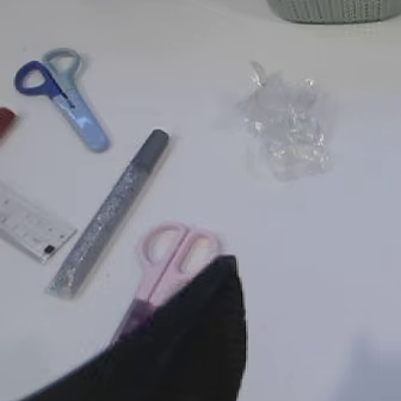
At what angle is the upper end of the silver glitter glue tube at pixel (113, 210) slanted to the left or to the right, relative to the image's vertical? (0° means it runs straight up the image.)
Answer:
to the right by 33 degrees
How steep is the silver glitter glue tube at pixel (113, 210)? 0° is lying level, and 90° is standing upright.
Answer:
0 degrees
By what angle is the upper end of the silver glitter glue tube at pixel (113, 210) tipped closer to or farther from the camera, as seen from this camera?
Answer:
farther from the camera by 19 degrees
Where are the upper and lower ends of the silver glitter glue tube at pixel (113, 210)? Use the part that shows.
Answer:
(164, 132) and (57, 297)
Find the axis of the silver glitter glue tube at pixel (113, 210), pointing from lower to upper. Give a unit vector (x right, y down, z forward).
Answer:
[0.42, -0.82, 0.39]
